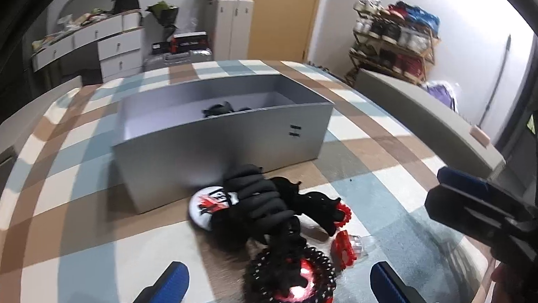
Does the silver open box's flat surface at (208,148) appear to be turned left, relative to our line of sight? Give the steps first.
Normal (right, down, forward): [0.50, 0.54, -0.68]
Result: No
